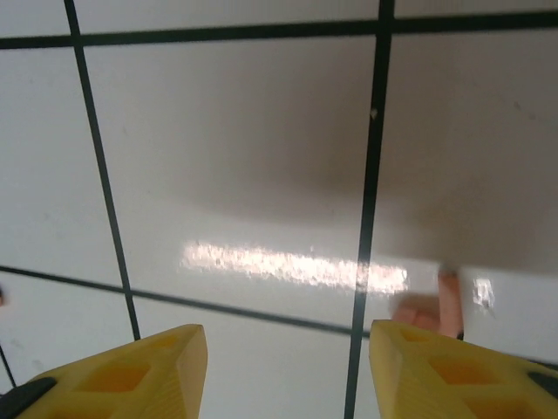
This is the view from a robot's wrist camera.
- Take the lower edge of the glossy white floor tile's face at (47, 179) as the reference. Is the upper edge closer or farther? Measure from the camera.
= closer
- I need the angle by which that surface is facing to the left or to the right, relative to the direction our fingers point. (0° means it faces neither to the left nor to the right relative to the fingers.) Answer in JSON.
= {"direction": "left", "degrees": 16}
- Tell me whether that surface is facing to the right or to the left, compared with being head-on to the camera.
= left
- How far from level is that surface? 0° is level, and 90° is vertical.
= 0 deg
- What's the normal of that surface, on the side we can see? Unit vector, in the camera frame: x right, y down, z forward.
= (-0.27, 0.35, -0.89)
